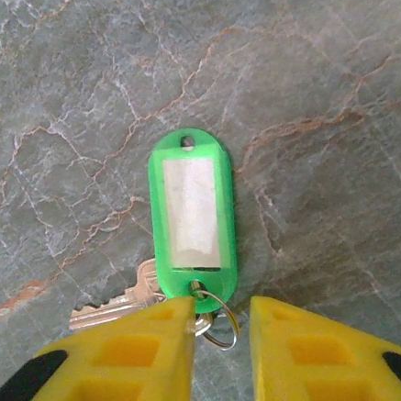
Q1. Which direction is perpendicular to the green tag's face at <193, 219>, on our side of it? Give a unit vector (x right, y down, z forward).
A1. (-0.33, 0.21, -0.92)

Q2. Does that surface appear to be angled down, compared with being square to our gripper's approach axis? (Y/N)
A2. N

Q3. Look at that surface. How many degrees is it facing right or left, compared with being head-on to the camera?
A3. left by 21°

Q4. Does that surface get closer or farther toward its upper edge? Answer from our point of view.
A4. closer

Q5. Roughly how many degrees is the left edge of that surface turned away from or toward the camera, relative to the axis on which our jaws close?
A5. away by 16°

